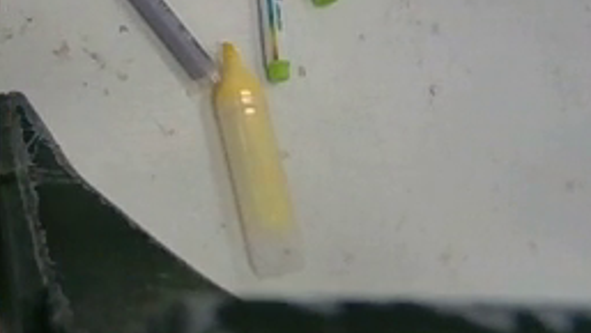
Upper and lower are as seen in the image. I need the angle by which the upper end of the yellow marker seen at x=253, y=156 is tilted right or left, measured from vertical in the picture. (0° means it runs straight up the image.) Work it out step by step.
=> Ends: upper x=228, y=44; lower x=278, y=274
Result: Left by 12°
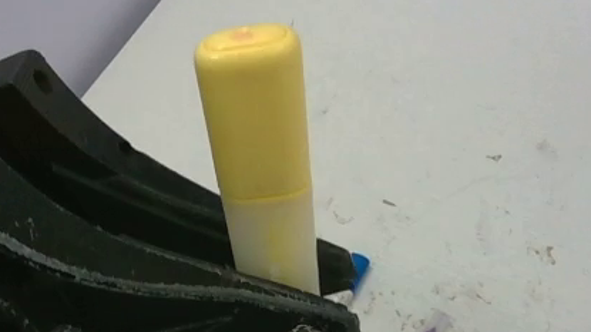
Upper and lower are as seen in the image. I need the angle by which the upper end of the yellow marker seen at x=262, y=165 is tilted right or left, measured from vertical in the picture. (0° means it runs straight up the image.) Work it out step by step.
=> Ends: upper x=248, y=26; lower x=275, y=297
Result: Left by 6°
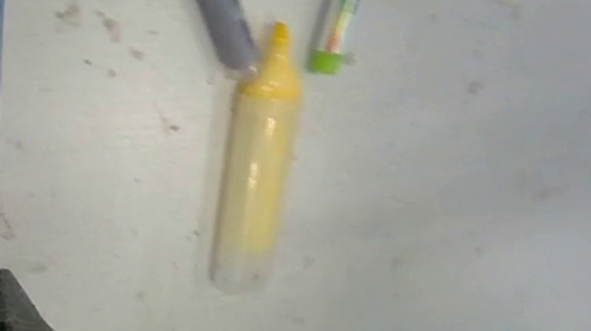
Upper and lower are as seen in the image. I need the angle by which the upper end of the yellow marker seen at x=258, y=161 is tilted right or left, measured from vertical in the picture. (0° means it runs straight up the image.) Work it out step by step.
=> Ends: upper x=282, y=24; lower x=235, y=293
Result: Right by 10°
